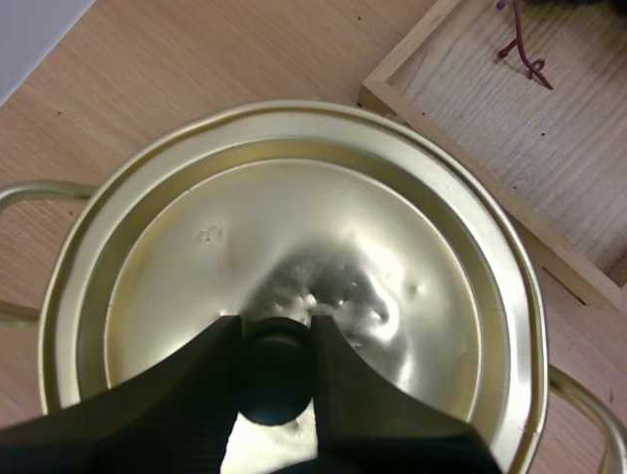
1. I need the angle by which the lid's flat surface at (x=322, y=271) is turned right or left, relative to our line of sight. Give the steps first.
Normal (right, down, forward): [-0.11, -0.02, -0.99]
Result: 5° left
